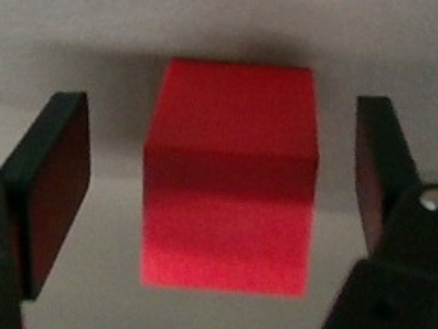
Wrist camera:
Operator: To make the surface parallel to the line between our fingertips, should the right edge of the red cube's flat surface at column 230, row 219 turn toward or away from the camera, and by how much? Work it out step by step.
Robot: Normal (right, down, forward): x=-0.11, y=0.53, z=-0.84
Line between the fingertips: x=1.00, y=-0.01, z=-0.07
Result: turn it 3° away from the camera
